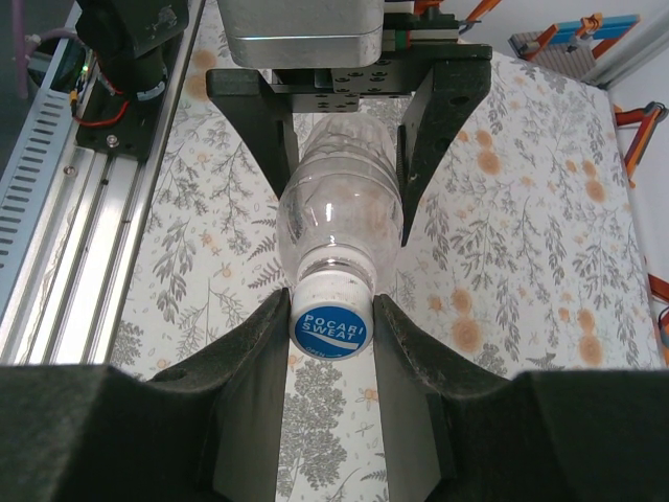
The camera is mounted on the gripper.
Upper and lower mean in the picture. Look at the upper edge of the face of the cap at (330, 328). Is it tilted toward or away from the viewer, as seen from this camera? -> Toward the viewer
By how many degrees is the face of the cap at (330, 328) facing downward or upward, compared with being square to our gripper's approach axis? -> Upward by 21 degrees
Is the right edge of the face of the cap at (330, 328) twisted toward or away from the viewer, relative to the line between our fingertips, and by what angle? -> Toward the viewer by 2 degrees
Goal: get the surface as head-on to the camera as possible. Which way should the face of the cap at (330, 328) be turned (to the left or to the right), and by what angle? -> Turn it to the right by 4 degrees
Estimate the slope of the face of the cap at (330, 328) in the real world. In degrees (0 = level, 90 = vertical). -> 52 degrees
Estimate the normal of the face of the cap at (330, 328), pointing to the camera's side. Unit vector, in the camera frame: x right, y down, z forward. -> x=-0.05, y=0.48, z=-0.88
